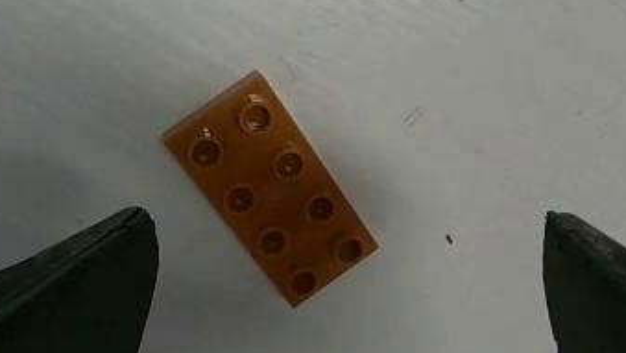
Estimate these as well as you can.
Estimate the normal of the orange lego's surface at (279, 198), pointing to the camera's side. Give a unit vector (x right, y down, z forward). (0.22, 0.30, -0.93)
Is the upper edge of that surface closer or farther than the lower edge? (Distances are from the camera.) closer
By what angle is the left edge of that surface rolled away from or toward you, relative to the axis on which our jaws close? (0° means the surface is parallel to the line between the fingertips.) 18° toward
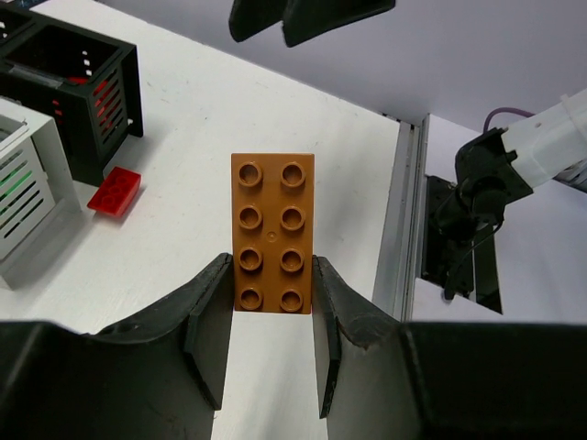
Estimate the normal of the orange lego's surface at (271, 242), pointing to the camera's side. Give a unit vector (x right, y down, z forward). (-0.05, 0.14, -0.99)
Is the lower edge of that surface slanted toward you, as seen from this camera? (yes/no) no
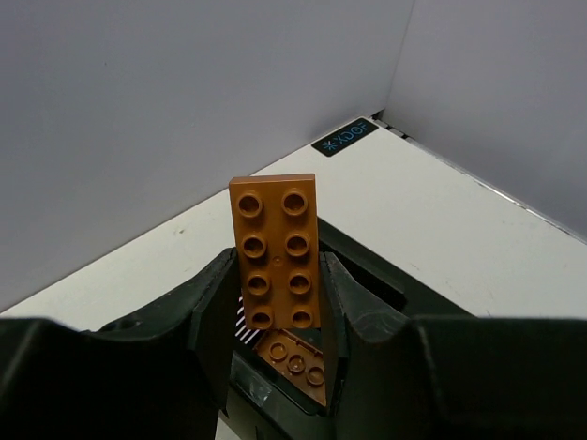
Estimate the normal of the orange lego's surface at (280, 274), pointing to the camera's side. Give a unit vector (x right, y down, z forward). (-0.02, 0.34, -0.94)
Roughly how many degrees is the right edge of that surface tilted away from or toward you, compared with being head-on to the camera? 3° toward
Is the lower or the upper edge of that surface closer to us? upper
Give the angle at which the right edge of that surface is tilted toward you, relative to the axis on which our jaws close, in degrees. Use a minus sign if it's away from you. 1
